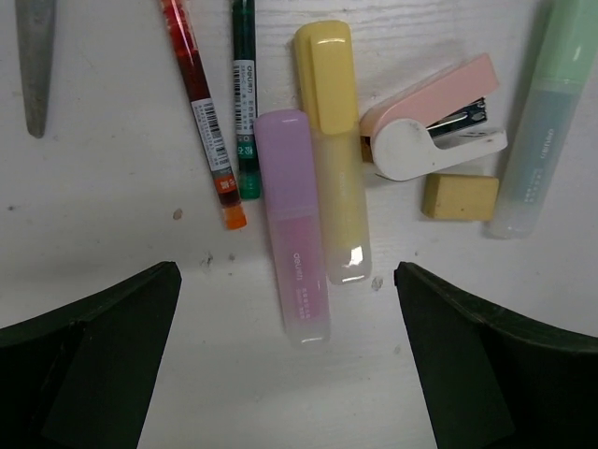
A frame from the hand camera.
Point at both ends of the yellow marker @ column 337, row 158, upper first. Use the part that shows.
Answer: column 321, row 21 and column 351, row 282
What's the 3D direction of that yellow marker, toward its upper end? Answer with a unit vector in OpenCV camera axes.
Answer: (-0.15, -0.93, -0.32)
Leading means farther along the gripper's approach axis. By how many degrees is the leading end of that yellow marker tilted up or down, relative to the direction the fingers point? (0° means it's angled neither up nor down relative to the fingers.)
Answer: Up by 59 degrees
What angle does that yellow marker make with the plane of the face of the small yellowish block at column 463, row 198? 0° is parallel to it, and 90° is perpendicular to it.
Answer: 1 degree
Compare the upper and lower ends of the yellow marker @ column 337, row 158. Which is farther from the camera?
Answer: Lower
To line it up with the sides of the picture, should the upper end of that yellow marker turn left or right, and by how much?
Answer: Turn it right by 7 degrees
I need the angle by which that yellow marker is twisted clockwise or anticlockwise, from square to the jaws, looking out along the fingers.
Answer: Anticlockwise by 9 degrees
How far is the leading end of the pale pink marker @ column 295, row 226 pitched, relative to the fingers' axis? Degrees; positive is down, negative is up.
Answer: -60
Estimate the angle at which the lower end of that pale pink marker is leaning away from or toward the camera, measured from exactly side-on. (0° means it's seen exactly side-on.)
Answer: Away by 22 degrees
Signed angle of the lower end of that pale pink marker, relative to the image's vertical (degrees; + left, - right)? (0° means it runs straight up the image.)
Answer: -6
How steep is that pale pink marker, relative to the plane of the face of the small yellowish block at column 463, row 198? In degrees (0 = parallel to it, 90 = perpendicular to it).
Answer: 3 degrees
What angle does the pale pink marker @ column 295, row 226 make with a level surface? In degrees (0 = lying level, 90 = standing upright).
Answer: 3 degrees
